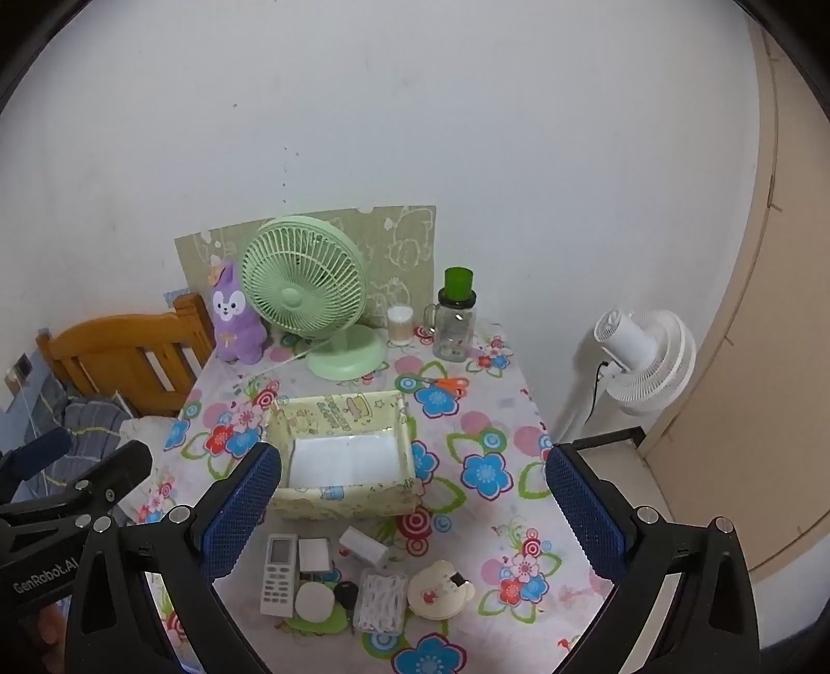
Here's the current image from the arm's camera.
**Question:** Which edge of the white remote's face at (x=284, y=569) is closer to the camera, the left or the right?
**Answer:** the right edge

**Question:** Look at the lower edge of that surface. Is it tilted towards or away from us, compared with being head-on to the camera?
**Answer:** towards us

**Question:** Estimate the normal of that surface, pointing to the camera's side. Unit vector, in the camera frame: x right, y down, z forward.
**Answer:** (-0.15, -0.84, -0.53)

